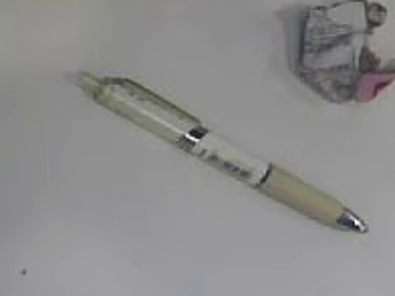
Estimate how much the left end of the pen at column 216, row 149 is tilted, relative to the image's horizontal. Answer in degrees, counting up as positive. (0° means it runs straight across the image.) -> 29
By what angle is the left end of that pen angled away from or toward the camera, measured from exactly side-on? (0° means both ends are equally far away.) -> 12 deg toward
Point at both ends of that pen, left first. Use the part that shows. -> column 76, row 69 and column 365, row 232
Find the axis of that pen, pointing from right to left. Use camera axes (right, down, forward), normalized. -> x=-0.84, y=-0.51, z=-0.19
